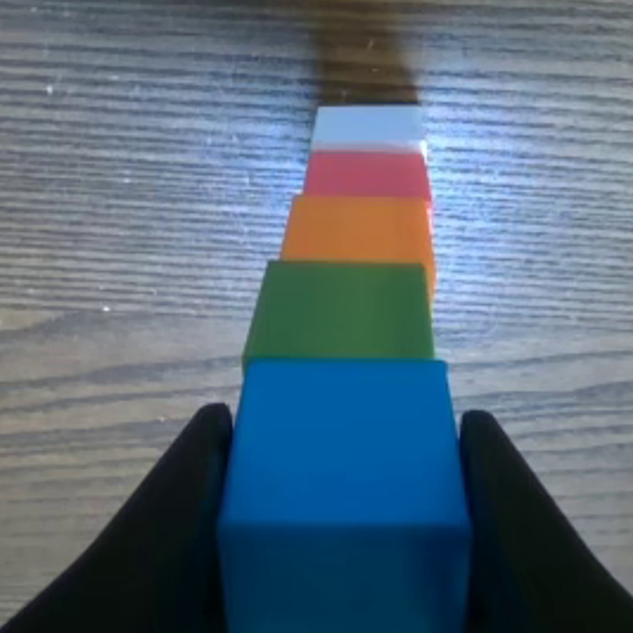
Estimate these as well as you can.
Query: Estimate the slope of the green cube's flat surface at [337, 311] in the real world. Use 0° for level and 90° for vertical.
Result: 82 degrees
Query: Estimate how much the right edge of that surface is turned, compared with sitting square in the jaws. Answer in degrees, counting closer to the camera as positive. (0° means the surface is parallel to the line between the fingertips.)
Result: 2
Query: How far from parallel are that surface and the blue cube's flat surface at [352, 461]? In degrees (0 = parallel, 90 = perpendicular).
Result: 3 degrees
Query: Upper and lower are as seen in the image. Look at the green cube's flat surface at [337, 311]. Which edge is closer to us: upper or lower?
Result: The lower edge
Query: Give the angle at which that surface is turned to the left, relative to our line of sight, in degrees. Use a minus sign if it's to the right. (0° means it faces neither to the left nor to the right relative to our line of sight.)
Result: 2
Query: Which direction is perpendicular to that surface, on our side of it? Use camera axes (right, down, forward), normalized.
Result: x=-0.04, y=-0.76, z=-0.65
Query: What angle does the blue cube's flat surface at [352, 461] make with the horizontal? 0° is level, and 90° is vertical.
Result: 84 degrees
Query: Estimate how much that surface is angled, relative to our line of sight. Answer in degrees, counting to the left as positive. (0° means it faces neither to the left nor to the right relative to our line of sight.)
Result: -2
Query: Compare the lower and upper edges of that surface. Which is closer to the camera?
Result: The lower edge
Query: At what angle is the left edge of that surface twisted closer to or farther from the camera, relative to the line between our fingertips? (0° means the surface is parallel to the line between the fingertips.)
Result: 0 degrees
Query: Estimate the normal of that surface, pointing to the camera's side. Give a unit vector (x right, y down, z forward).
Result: x=0.00, y=-0.79, z=-0.62
